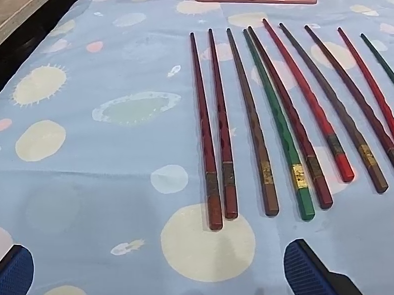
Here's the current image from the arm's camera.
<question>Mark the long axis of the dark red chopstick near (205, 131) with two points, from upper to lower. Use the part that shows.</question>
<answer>(191, 32) and (216, 230)</answer>
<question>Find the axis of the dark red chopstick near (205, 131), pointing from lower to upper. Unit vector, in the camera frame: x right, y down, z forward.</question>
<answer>[-0.07, -0.74, 0.67]</answer>
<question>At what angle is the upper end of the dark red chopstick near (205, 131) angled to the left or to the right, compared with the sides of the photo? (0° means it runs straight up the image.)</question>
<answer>7 degrees to the left.</answer>
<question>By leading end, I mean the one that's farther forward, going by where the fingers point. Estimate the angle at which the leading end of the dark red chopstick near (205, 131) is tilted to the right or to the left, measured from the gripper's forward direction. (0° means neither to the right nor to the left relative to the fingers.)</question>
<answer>2 degrees to the right.</answer>
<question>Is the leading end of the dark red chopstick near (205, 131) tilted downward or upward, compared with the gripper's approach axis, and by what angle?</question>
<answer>33 degrees upward.</answer>
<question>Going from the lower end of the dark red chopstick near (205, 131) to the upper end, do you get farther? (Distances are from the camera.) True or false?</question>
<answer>True.</answer>
